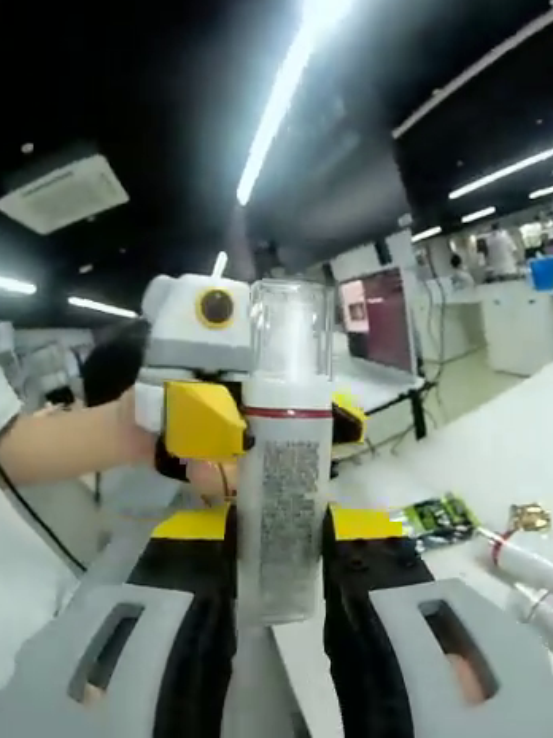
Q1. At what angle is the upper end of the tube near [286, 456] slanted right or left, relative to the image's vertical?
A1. 3 deg right

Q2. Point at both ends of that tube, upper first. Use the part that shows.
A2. [295, 280] and [274, 628]

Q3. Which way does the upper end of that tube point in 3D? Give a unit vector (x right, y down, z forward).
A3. [0.06, -0.99, 0.10]

